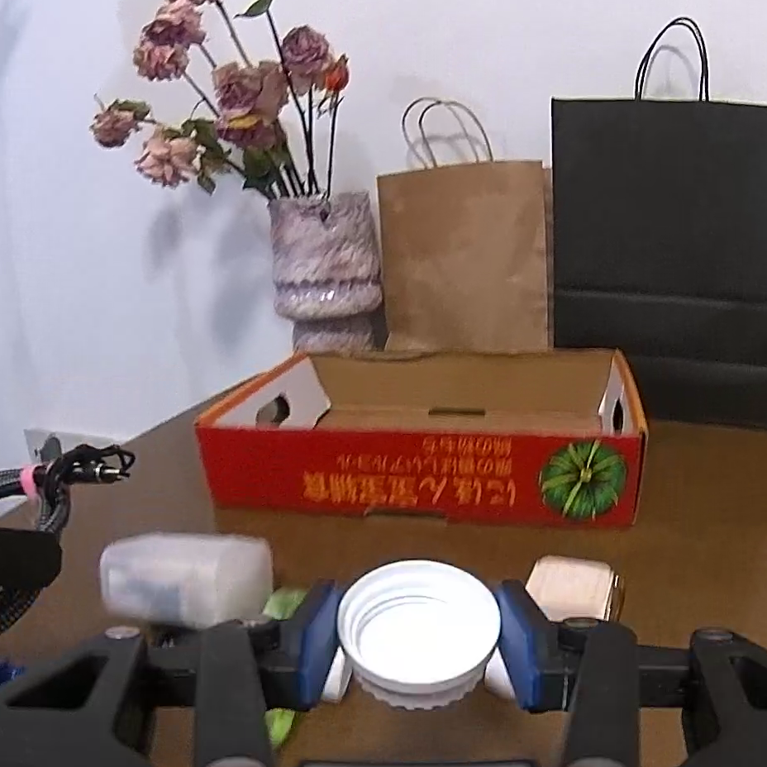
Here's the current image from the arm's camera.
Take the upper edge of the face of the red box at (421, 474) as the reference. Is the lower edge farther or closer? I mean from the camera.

Farther.

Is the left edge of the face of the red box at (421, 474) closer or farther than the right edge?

Farther.

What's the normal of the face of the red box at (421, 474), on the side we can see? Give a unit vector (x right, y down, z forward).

[-0.26, 0.34, -0.90]

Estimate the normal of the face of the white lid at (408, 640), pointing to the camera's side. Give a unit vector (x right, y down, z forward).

[-0.12, -0.87, -0.48]

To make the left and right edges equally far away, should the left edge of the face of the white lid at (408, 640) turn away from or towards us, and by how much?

Turn it towards us by 7°.

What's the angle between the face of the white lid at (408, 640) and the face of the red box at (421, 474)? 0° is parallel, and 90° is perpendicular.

81°.

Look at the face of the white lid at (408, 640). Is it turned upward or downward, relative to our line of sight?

Up.

